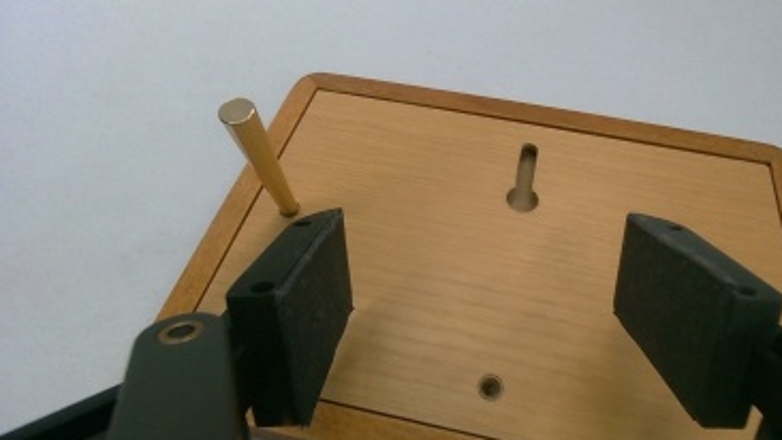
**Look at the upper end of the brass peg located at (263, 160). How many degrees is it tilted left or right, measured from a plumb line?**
3 degrees left

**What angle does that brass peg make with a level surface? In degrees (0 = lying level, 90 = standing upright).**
82 degrees

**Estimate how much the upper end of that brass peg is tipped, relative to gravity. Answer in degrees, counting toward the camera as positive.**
8

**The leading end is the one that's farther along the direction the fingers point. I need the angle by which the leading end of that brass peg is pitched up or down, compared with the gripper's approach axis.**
42 degrees down

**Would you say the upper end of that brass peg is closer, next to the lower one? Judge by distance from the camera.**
yes

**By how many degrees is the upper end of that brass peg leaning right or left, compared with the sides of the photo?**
28 degrees left

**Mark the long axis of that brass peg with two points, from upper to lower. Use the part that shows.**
(231, 99) and (293, 216)

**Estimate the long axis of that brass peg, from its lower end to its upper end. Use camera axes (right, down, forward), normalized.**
[-0.07, -0.48, -0.87]

